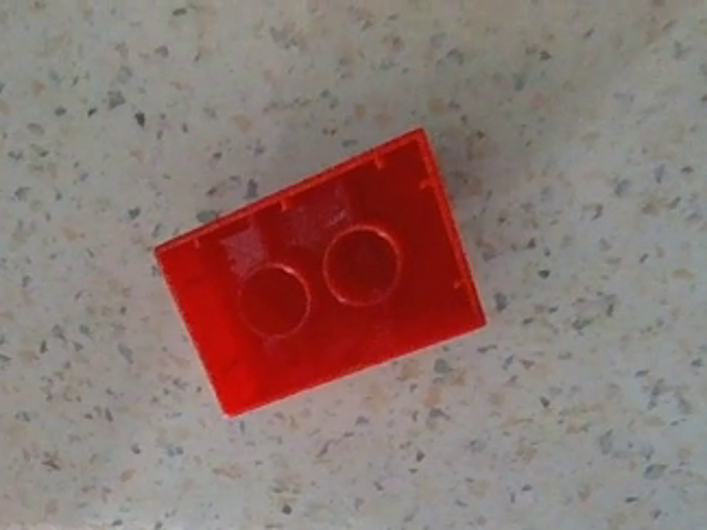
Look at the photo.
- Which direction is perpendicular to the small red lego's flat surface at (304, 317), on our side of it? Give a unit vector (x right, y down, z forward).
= (-0.11, 0.05, -0.99)
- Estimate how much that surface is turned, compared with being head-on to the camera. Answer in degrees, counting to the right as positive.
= -10
